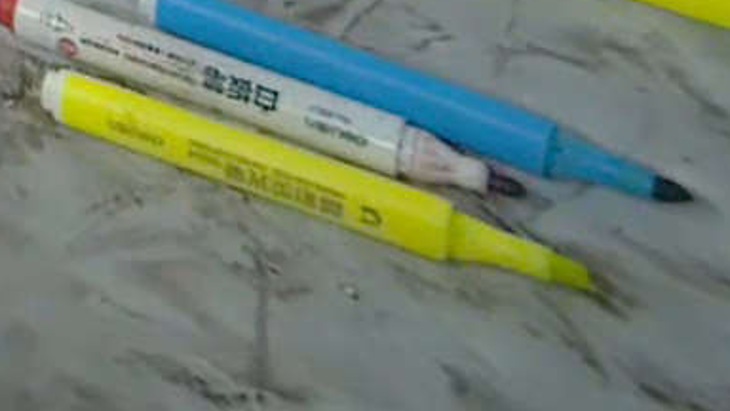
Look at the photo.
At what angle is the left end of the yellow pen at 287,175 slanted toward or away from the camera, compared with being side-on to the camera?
away from the camera by 5°

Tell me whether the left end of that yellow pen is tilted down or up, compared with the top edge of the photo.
up

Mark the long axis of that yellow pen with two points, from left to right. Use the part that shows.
40,88 and 594,284

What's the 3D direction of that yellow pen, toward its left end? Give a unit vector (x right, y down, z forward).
(-0.97, -0.24, 0.06)

